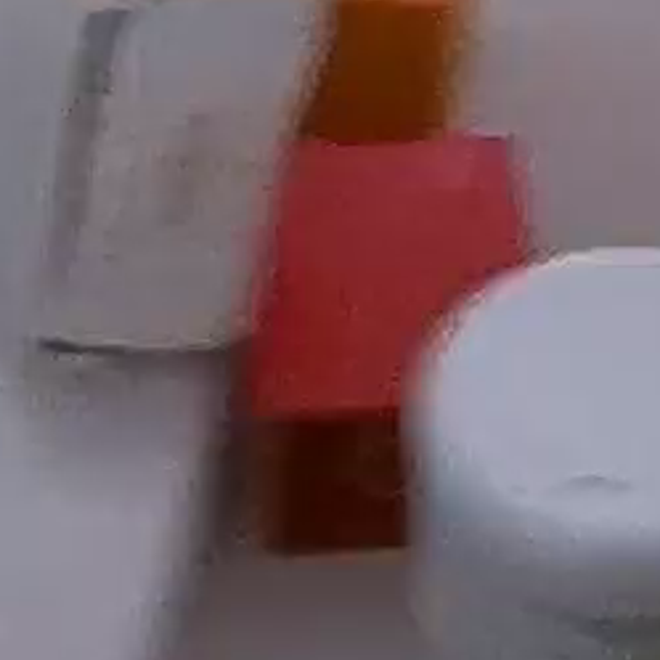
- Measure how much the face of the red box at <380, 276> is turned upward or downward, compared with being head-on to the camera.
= 37° up
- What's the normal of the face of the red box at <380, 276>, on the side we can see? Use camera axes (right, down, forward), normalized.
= [-0.01, -0.58, -0.82]
